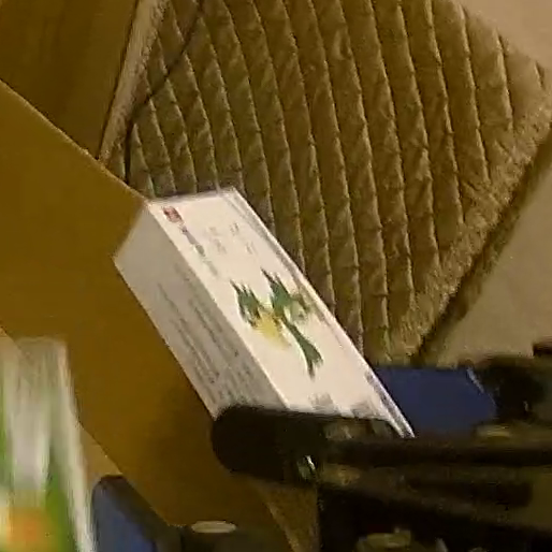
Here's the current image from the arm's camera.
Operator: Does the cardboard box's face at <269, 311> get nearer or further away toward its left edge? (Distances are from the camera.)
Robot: nearer
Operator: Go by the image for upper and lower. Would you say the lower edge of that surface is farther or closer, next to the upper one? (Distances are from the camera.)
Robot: closer
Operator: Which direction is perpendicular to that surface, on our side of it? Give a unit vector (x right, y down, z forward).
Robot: x=0.49, y=-0.64, z=-0.60
